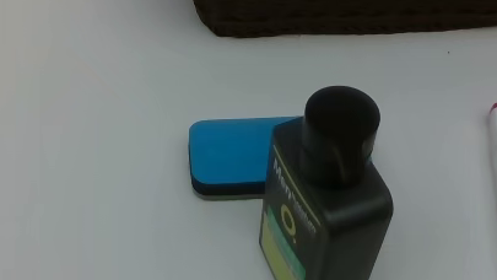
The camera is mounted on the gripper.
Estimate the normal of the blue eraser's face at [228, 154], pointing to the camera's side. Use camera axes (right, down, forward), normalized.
[0.08, -0.58, -0.81]
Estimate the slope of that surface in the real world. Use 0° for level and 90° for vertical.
3°
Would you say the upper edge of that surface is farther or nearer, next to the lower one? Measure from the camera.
farther
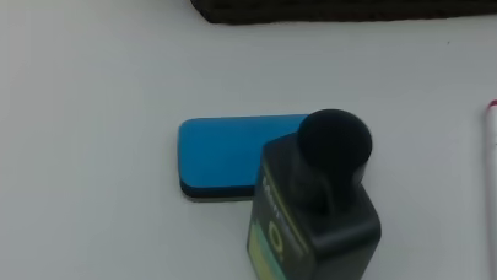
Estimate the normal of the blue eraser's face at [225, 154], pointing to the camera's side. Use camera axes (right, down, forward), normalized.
[0.10, -0.52, -0.85]
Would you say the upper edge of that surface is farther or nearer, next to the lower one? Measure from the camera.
farther
